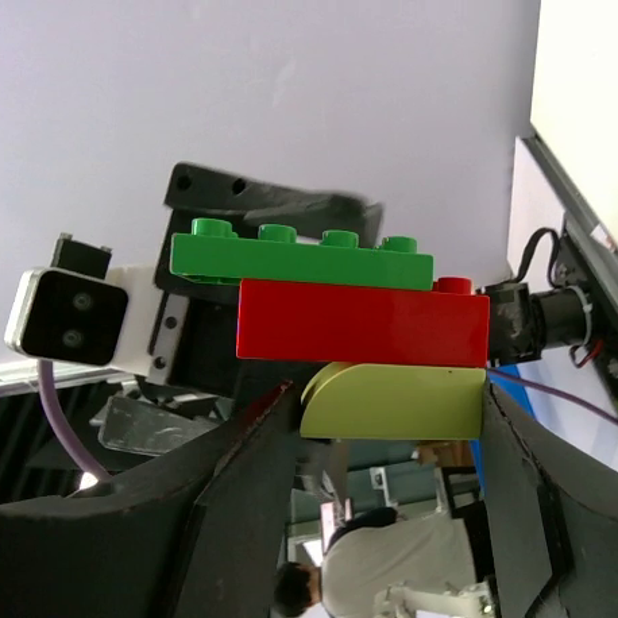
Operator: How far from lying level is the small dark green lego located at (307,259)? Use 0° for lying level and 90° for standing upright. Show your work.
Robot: Ends: right (433,266); left (170,252)
Axis, left to right (right, down, forward): (1.00, 0.03, 0.00)
Up: (-0.98, 0.15, 0.12)
Result: 77 degrees
